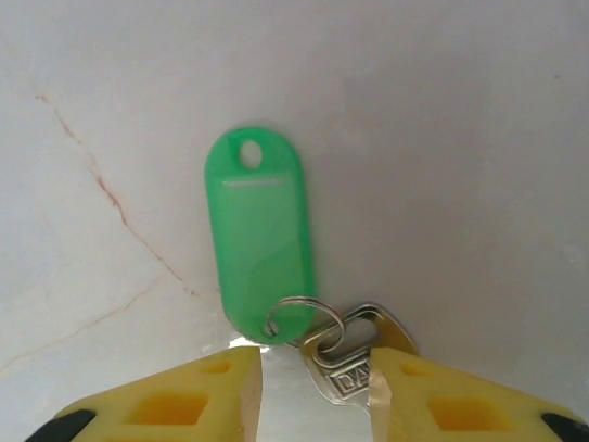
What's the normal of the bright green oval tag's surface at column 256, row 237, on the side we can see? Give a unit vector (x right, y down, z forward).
[-0.30, 0.26, -0.92]
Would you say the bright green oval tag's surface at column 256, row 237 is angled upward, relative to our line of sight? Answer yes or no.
No
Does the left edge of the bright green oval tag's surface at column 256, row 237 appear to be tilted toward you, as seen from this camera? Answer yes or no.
No
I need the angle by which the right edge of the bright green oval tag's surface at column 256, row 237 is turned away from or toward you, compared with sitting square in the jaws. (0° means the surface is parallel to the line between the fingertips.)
15 degrees toward
